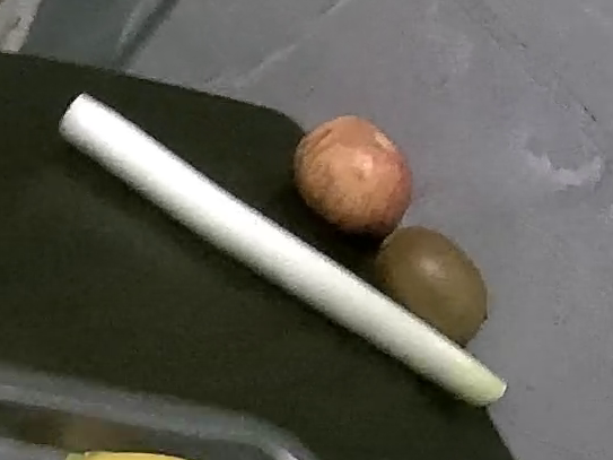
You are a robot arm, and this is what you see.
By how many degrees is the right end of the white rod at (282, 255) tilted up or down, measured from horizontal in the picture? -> down by 34°
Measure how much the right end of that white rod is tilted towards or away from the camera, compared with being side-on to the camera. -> away by 7°
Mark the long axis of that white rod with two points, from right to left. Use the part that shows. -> (495, 404) and (62, 117)
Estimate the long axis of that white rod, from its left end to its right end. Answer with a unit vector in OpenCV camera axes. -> (0.82, 0.55, 0.13)
